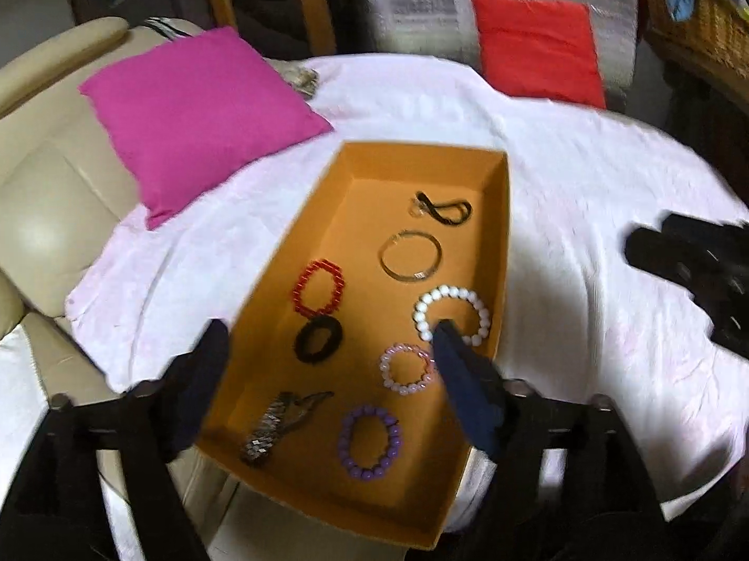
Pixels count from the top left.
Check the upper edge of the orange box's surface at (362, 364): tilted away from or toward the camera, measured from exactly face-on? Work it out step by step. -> Normal (right, down, forward): x=-0.13, y=-0.56, z=-0.82
Result: Away from the camera
